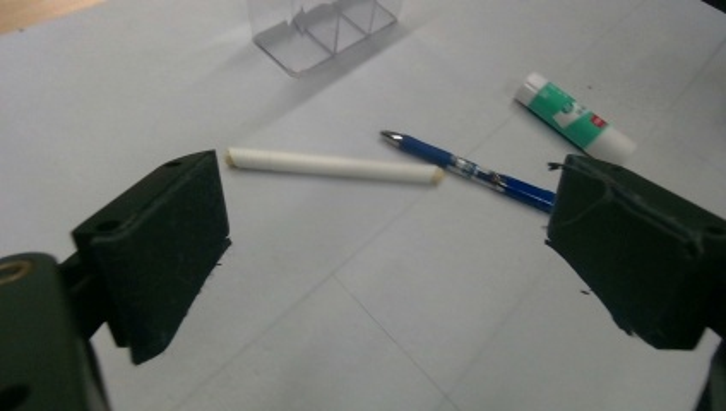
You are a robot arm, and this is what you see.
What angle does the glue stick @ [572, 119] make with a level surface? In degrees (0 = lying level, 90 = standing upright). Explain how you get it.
Ends: right [624, 159]; left [523, 82]
Axis, left to right (right, down, forward): x=0.69, y=0.68, z=-0.25
Up: x=0.13, y=-0.47, z=-0.87
Result: 1°.
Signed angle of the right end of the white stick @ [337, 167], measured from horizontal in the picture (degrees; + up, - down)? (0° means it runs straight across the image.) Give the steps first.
Ends: right [444, 176]; left [227, 157]
Result: -5
